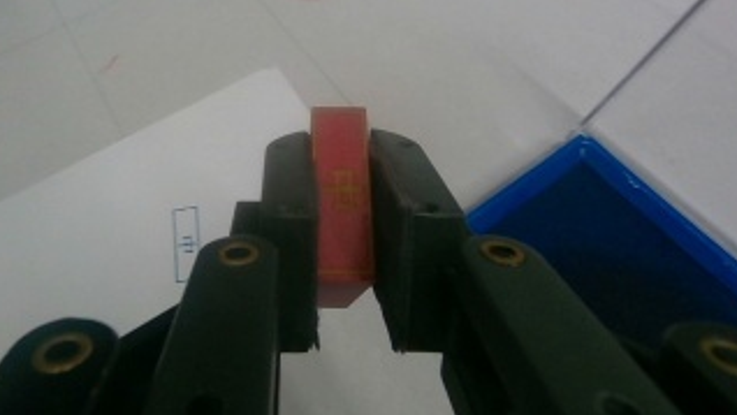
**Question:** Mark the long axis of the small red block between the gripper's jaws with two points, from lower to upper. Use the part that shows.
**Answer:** (349, 307) and (341, 107)

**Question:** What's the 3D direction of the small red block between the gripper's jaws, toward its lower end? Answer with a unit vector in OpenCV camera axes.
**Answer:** (0.05, 0.95, -0.30)

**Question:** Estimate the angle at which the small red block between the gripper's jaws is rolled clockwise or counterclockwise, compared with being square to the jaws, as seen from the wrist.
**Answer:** 0°.

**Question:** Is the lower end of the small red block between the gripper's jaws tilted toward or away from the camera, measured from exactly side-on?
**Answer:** Toward.

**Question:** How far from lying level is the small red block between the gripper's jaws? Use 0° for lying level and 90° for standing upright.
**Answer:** 6°.

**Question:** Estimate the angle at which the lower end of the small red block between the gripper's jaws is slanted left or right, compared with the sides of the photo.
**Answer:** Right by 2°.

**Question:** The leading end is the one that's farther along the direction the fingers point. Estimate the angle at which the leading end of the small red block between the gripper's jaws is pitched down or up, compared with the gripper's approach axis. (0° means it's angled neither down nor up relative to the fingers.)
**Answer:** Up by 47°.

